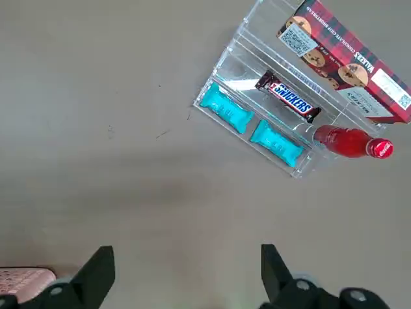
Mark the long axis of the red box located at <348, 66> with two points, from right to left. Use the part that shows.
<408, 122> and <292, 14>

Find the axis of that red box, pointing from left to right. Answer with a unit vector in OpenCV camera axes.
x=0.77, y=0.63, z=0.09

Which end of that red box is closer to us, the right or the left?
the left end

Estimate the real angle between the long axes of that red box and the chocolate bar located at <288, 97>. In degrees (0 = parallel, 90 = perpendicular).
5 degrees

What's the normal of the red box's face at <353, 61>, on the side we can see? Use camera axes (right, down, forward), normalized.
x=0.01, y=0.15, z=-0.99

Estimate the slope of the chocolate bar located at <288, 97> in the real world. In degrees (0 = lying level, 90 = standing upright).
2 degrees

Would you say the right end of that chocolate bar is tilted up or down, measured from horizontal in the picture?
down

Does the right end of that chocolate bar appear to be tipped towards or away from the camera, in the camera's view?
away from the camera

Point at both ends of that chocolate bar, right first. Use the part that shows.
<315, 118> and <261, 77>

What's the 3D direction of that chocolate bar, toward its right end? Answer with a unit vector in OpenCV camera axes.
x=0.82, y=0.57, z=0.07

